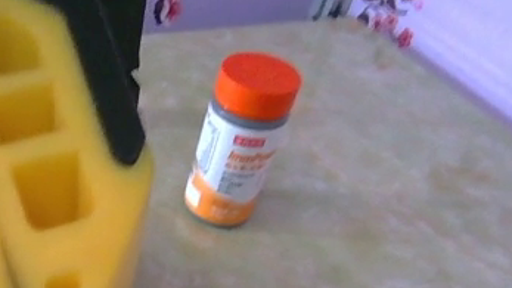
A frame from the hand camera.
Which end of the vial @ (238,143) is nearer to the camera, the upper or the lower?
upper
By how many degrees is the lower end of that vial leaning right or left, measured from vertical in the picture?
20° left
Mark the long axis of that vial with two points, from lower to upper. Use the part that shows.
(208,223) and (270,55)
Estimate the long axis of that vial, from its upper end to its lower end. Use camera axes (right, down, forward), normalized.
x=-0.30, y=0.83, z=0.48
